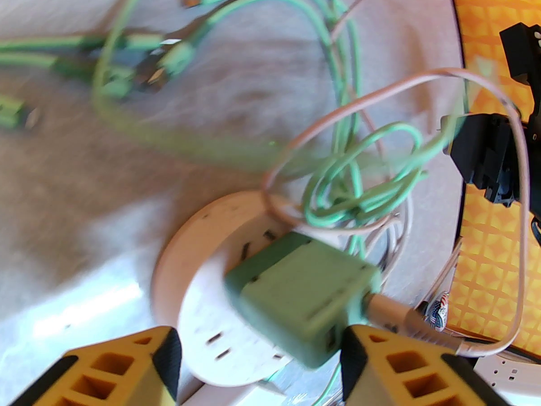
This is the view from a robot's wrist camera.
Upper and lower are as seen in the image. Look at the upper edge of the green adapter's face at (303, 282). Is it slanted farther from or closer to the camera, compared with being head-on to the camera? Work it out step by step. Normal (right, down, forward): x=-0.18, y=-0.85, z=-0.50
Result: Farther.
